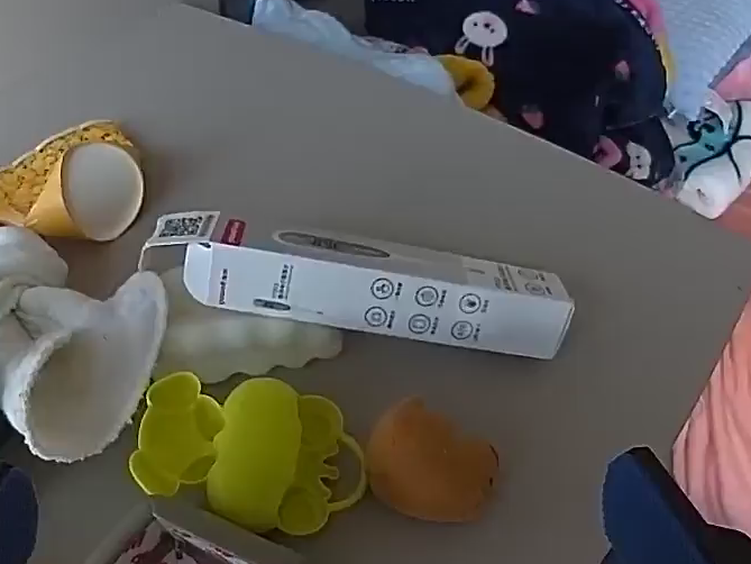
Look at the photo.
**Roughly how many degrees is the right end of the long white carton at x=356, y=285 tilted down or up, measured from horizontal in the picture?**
11° down

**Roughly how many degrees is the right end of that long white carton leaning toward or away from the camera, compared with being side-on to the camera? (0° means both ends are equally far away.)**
6° away

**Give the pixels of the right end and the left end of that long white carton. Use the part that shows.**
x=570, y=325 and x=143, y=245

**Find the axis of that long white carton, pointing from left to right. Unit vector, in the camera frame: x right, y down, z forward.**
(0.98, 0.19, 0.12)

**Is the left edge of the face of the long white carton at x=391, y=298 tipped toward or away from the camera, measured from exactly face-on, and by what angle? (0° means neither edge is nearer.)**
4° toward

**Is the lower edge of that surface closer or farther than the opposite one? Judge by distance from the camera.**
farther

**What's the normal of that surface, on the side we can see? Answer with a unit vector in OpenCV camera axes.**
(0.05, 0.41, -0.91)

